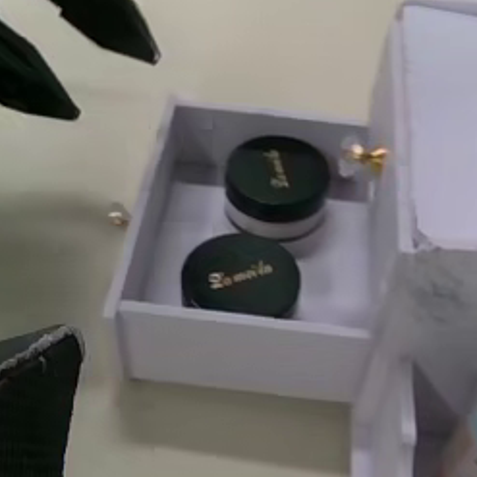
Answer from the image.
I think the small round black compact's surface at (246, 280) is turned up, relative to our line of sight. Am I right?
Yes
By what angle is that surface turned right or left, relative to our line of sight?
Right by 4°
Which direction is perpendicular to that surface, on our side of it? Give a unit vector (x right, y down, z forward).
x=0.05, y=-0.70, z=-0.72
